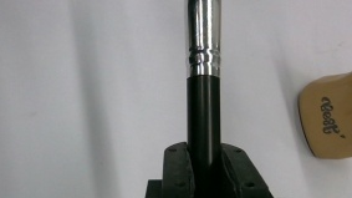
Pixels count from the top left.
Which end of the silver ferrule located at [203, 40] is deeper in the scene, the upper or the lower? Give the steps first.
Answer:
Ends: lower [201, 76]; upper [205, 0]
Axis, upper to lower (right, down, forward): (-0.06, 0.97, -0.25)
Result: upper
